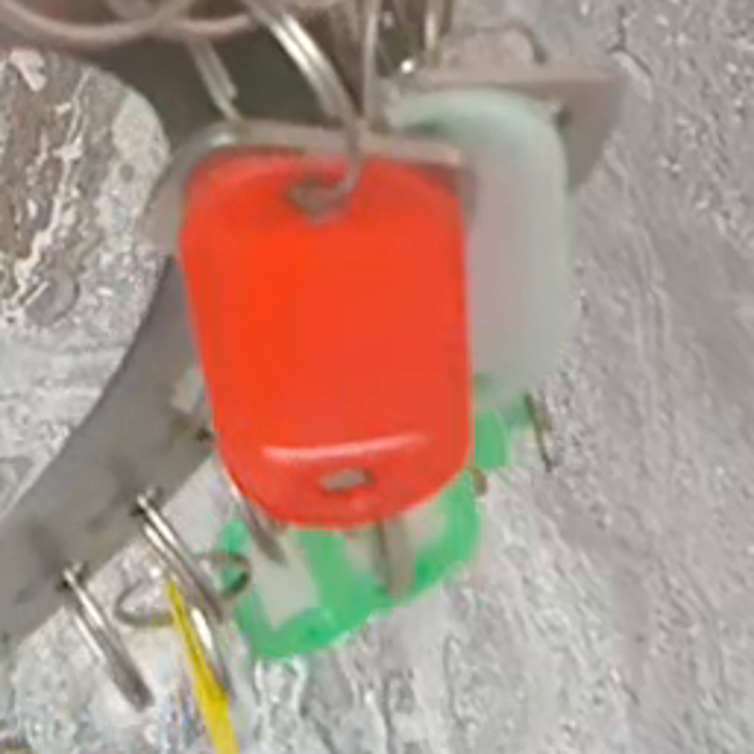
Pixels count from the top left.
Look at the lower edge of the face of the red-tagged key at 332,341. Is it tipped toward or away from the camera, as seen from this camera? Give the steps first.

Normal (right, down, forward): [0.12, 0.62, -0.78]
Result: Away.

